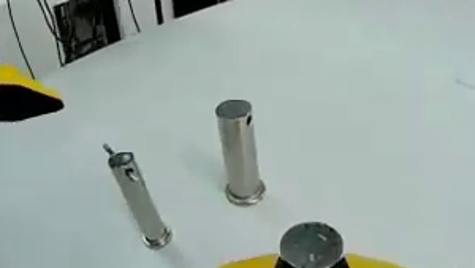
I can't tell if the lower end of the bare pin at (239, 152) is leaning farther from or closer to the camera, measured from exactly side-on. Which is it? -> Farther from the camera
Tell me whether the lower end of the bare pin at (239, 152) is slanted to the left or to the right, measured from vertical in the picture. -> To the right
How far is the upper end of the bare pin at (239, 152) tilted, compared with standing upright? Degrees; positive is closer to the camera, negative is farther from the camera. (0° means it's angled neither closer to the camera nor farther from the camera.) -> -1
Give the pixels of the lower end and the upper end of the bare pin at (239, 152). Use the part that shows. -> (247, 204) and (232, 99)
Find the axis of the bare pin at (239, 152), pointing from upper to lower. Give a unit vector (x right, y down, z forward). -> (0.11, 0.81, 0.57)
